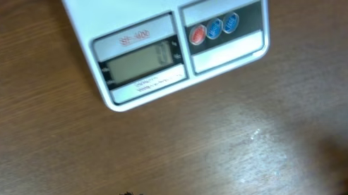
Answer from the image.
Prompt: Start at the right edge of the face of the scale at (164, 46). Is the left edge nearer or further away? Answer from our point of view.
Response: nearer

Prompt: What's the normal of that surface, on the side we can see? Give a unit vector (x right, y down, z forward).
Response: (0.34, 0.23, -0.91)

